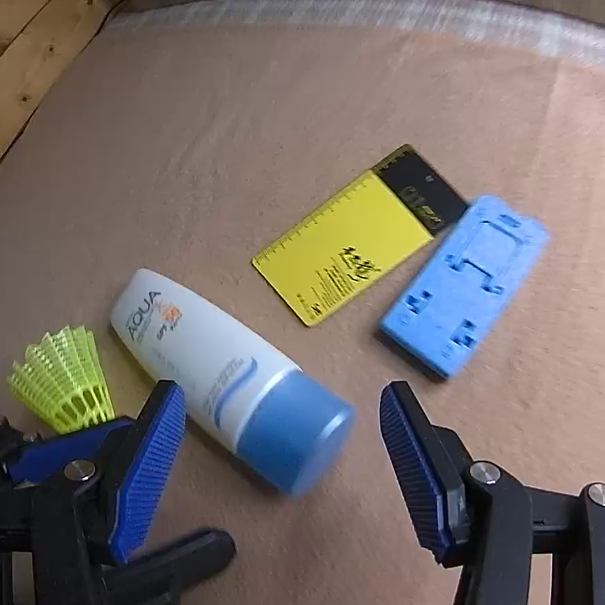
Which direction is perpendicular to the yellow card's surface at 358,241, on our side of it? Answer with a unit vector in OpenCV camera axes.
(-0.36, -0.30, -0.88)
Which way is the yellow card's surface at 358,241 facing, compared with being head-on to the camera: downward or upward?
upward
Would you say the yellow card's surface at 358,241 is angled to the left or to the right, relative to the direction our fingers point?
to the left
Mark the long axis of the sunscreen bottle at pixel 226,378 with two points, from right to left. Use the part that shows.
331,467 and 126,282
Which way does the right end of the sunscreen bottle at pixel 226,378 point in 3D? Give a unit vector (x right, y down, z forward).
(0.73, 0.49, -0.47)
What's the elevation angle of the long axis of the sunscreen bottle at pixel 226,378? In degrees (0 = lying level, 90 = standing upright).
0 deg
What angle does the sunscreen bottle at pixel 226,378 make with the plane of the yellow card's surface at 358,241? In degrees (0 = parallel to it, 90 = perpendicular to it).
0 deg
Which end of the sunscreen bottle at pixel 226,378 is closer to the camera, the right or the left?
the right end
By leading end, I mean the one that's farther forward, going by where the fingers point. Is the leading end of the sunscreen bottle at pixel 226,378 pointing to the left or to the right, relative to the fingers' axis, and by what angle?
to the left by 48 deg
